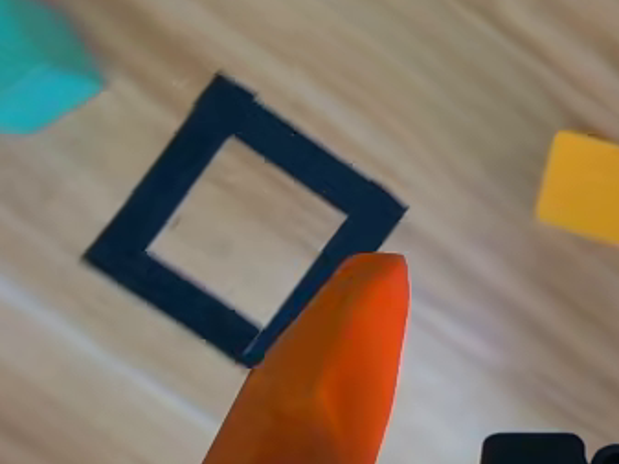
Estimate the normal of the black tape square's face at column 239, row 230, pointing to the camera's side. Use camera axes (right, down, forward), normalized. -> x=-0.30, y=0.03, z=-0.95
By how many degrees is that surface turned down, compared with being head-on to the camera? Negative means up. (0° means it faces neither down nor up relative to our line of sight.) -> 2
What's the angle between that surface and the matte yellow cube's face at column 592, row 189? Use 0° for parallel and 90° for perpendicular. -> 2°
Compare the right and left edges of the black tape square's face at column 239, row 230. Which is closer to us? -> right
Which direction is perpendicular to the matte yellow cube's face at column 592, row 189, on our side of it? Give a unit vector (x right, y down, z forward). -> x=-0.33, y=0.04, z=-0.94
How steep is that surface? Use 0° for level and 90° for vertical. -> 2°
